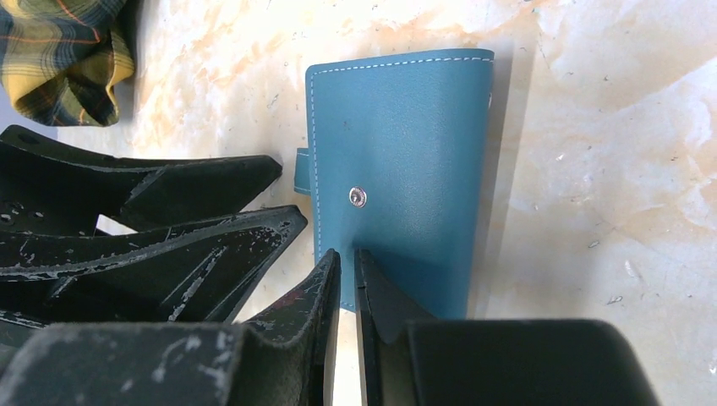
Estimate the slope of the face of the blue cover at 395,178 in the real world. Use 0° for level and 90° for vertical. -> 7°
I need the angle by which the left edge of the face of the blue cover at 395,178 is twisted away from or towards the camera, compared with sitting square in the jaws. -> away by 38°
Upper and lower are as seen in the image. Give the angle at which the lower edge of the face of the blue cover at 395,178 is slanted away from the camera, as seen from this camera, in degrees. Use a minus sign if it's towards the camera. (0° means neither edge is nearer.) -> 7
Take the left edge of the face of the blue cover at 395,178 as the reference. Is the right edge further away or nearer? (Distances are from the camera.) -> nearer
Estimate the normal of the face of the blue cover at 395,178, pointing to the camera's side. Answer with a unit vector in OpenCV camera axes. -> [-0.61, 0.16, -0.78]
